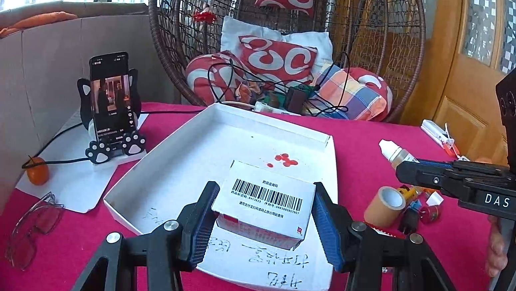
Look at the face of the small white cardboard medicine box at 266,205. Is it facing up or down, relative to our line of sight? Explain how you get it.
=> Normal (right, down, forward): (0.08, -0.59, -0.80)
Result: Up.
